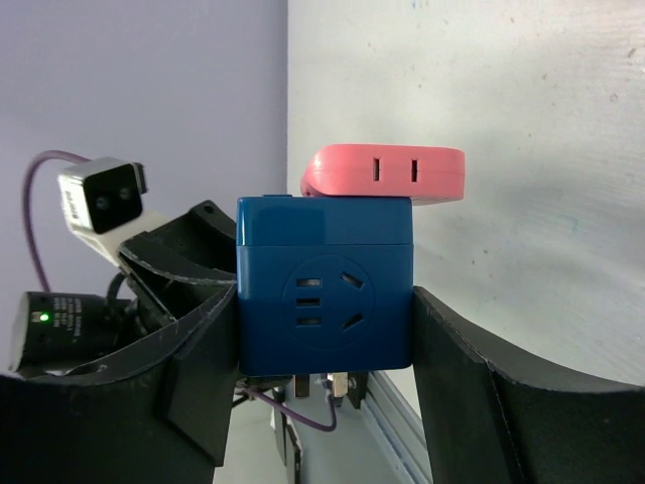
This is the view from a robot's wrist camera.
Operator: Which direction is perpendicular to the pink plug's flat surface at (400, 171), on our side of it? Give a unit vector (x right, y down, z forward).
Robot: (0.15, 0.07, -0.99)
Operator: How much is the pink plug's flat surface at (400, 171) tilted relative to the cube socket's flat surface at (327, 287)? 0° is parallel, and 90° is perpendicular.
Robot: 4 degrees
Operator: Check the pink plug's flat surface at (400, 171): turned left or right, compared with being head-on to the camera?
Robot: Right
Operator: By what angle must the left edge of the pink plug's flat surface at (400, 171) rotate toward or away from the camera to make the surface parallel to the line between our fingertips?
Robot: Turn it 10 degrees away from the camera
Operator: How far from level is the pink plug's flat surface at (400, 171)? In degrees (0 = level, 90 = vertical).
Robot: 79 degrees
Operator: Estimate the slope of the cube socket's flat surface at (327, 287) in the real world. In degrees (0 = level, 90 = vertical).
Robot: 75 degrees
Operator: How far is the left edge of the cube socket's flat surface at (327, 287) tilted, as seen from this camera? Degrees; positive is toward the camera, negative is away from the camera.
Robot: 6
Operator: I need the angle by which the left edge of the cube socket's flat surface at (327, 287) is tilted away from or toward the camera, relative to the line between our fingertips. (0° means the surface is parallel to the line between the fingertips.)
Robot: 6 degrees toward
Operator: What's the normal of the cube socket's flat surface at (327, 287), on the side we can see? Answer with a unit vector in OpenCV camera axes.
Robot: (0.09, 0.06, -0.99)
